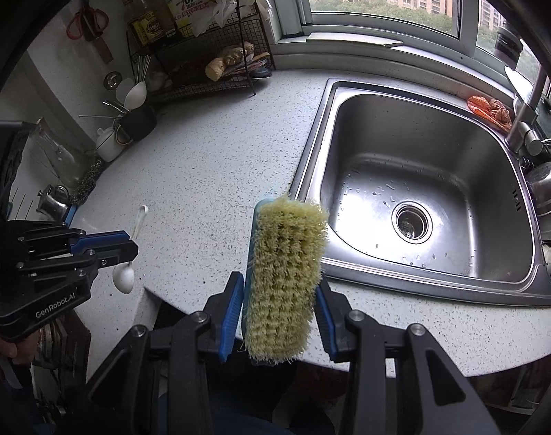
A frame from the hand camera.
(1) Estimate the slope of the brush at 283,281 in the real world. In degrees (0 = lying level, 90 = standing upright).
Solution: 22°
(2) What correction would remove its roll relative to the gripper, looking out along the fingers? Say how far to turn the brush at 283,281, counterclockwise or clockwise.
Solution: Turn it 8° counterclockwise
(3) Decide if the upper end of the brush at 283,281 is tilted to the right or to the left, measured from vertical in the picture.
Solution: To the right
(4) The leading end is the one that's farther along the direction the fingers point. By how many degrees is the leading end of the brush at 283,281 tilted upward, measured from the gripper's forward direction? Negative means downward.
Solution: 73
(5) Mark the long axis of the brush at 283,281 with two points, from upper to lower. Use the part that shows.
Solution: 295,196 and 270,364
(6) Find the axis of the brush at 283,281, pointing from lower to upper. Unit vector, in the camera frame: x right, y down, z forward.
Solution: x=0.13, y=-0.99, z=0.06
